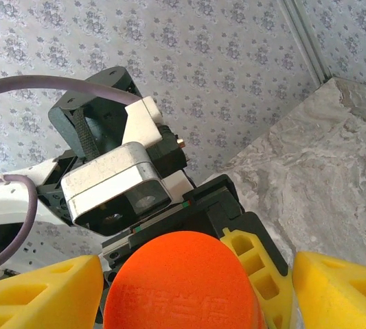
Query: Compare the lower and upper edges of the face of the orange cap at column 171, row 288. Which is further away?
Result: The upper edge.
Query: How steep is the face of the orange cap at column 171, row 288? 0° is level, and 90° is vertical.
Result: 23°.
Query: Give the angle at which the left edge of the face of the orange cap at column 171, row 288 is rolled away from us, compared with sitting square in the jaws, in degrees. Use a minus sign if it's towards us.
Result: 14
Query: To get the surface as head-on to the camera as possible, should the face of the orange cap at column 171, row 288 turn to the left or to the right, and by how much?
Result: Turn it to the right by 20°.
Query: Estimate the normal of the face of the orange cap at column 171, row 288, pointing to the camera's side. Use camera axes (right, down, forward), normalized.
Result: [-0.28, -0.65, -0.70]
